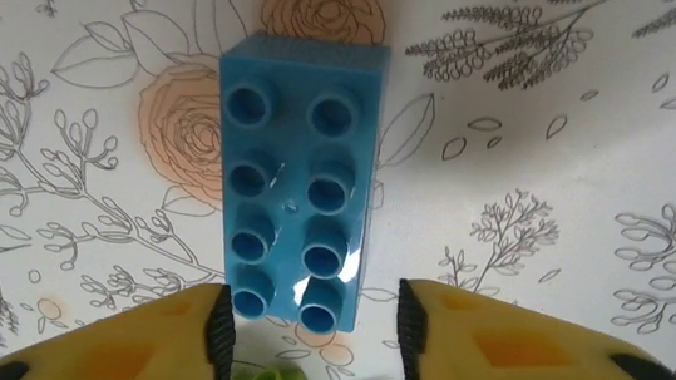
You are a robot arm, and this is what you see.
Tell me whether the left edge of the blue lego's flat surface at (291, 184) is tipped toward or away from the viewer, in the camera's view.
away
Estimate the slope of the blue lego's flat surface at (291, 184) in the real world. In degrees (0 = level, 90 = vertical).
1°
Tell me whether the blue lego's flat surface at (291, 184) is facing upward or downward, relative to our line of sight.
down
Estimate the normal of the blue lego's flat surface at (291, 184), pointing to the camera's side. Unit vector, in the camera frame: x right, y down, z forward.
(-0.17, 0.49, -0.86)
